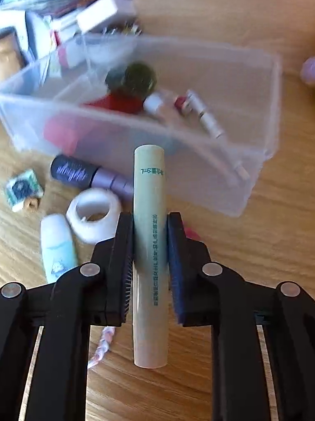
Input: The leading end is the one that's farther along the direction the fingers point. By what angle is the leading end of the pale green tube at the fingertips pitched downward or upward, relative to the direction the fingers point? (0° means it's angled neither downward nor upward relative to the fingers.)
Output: up by 53 degrees
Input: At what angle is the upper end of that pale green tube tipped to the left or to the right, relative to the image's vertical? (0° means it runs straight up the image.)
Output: left by 1 degree
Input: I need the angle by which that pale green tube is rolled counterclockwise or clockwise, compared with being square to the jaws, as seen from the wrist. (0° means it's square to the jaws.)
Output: CCW by 1 degree
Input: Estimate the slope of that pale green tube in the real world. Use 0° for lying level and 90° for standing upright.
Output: 23 degrees
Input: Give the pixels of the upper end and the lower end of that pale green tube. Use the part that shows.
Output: (148, 145) and (151, 368)
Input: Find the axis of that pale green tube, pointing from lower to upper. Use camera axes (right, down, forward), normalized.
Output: [-0.02, -0.98, 0.19]
